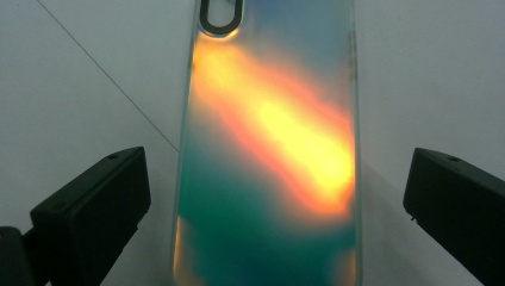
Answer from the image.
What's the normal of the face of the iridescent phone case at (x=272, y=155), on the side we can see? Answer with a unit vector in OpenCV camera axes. [-0.03, -0.20, -0.98]
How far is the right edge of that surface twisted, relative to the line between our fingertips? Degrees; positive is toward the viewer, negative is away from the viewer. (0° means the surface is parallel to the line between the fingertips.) 2
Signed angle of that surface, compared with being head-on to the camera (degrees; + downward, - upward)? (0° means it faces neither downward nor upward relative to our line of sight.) -9
